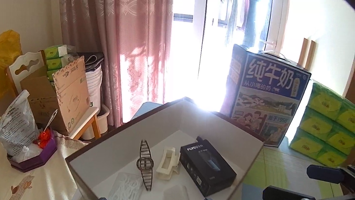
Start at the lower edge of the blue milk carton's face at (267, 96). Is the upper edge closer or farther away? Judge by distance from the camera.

Closer.

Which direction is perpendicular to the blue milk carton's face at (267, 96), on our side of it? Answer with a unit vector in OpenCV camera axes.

x=0.04, y=0.47, z=-0.88

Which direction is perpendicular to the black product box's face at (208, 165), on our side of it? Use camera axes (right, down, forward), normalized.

x=0.09, y=-0.88, z=-0.47

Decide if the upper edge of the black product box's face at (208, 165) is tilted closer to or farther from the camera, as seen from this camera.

Farther.

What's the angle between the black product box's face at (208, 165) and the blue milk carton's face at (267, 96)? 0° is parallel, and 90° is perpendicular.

90°.

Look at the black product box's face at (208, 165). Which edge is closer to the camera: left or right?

Left.

